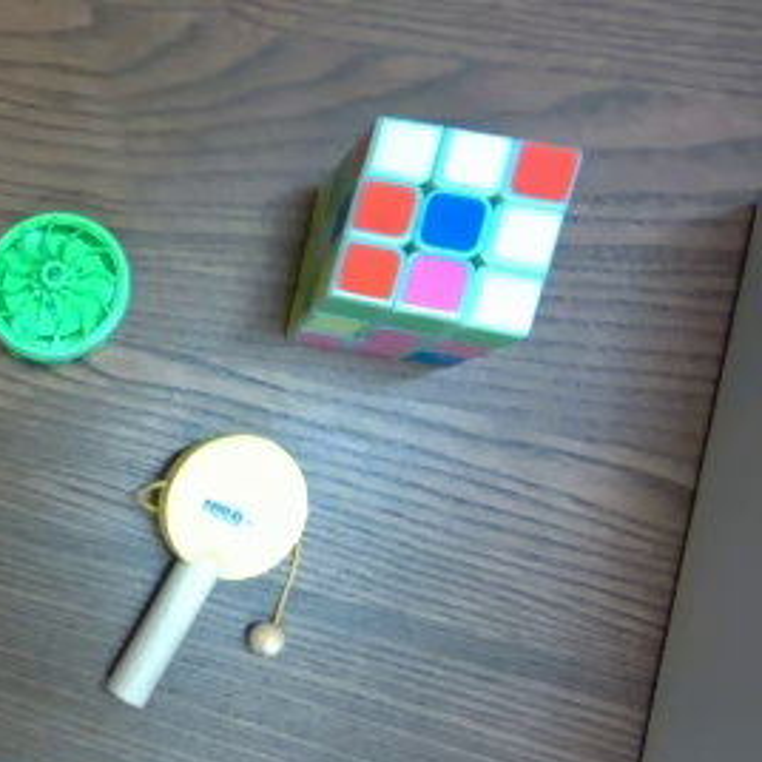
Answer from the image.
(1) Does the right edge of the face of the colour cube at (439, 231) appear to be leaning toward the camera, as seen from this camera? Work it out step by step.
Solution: Normal (right, down, forward): x=0.31, y=-0.16, z=-0.94
Result: no
